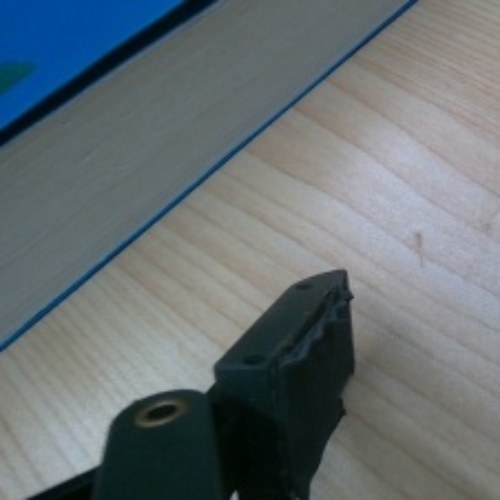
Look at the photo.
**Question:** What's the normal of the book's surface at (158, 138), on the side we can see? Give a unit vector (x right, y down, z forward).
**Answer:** x=0.63, y=0.49, z=-0.60

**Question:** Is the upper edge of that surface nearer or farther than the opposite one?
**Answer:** Nearer.

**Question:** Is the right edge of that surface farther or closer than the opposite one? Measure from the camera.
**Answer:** Farther.

